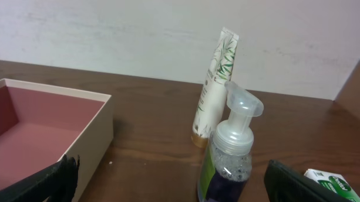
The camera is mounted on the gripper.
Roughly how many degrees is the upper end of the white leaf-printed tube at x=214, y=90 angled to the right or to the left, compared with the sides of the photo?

16 degrees to the right

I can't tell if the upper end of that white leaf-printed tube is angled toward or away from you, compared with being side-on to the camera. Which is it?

toward me

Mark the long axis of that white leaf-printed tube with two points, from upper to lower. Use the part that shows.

x=231, y=29 and x=198, y=146

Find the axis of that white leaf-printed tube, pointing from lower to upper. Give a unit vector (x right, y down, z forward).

[0.17, -0.89, -0.43]

